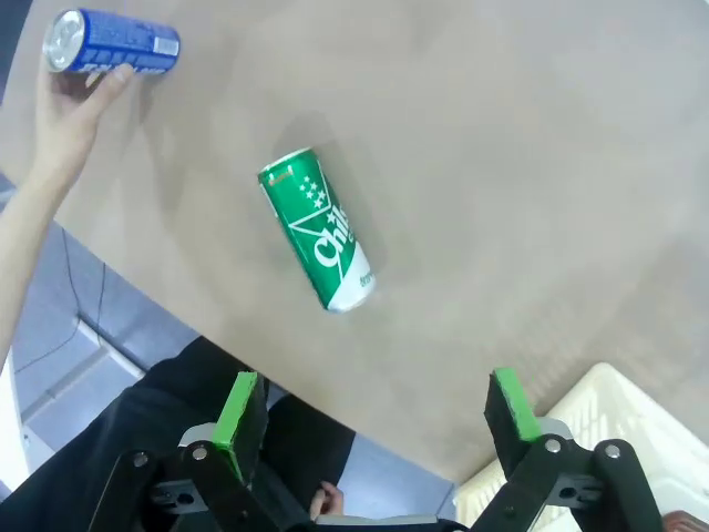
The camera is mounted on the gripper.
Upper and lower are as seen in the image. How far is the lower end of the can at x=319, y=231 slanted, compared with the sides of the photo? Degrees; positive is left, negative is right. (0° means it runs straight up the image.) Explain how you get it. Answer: Ends: lower x=357, y=304; upper x=281, y=158
Result: -27
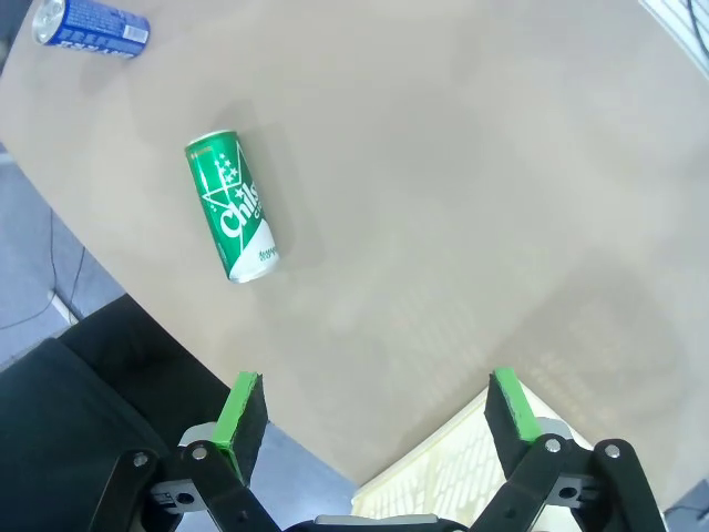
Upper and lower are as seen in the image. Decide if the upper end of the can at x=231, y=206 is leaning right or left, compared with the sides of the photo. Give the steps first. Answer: Ends: upper x=209, y=133; lower x=254, y=278
Result: left
